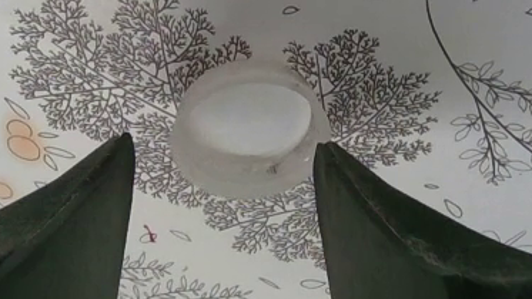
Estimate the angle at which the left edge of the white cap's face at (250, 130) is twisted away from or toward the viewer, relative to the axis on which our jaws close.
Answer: 6 degrees away
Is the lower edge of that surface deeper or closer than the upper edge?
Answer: deeper
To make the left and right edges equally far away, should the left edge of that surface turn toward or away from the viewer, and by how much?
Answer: turn it 6 degrees toward the viewer
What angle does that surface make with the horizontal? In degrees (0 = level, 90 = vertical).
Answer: 2 degrees
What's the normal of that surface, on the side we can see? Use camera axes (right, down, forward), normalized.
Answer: x=-0.06, y=0.64, z=-0.77
